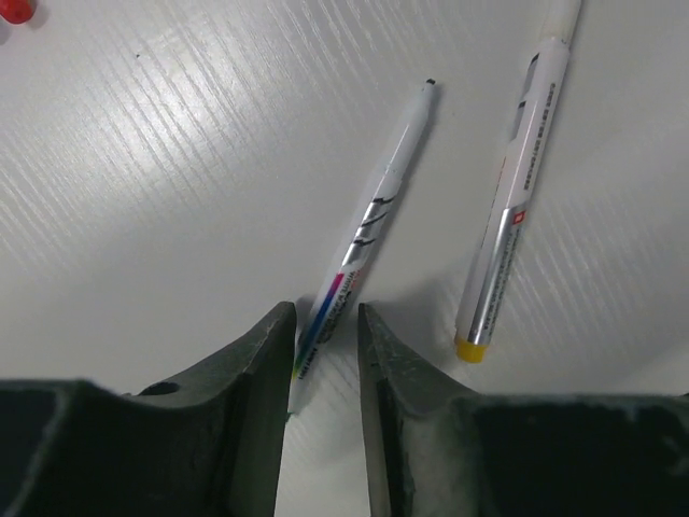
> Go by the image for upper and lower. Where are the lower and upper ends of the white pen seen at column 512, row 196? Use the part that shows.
column 464, row 360 and column 569, row 0
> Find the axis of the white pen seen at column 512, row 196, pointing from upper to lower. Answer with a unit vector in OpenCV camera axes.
x=-0.18, y=0.95, z=0.27
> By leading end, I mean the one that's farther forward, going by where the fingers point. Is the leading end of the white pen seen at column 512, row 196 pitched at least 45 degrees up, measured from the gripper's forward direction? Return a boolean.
true
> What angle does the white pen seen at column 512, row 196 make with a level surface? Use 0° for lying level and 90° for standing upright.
1 degree
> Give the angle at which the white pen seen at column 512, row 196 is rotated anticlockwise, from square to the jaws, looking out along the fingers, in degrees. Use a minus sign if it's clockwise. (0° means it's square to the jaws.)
-13
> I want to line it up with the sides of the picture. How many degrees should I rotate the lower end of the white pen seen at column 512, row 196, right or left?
turn it right by 16 degrees
